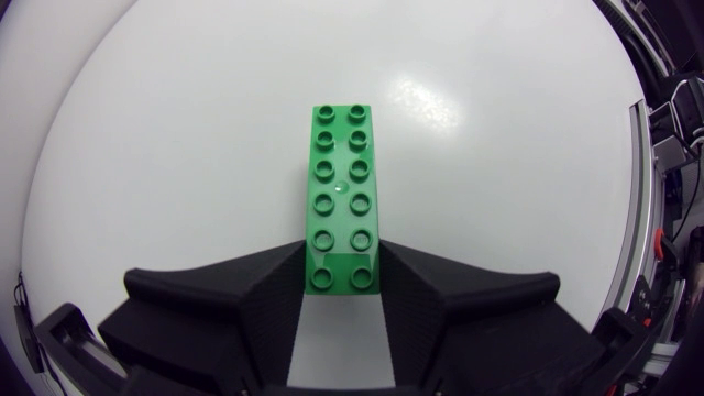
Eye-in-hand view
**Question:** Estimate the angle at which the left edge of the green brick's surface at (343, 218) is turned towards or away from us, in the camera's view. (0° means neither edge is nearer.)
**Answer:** 2 degrees towards

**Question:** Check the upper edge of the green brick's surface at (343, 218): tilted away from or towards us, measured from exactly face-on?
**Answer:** Away

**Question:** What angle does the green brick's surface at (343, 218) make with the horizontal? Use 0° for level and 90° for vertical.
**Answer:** 11 degrees

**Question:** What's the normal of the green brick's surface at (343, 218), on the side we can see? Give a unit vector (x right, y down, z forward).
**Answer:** (0.06, -0.32, -0.95)

